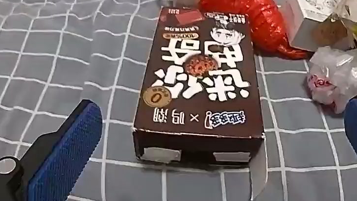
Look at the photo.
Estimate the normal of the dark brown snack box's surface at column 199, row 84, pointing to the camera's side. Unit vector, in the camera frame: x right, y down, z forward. [0.02, -0.62, -0.79]
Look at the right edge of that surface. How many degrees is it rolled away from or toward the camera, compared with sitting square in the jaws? 6° away.
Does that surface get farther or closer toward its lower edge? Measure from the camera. Closer.
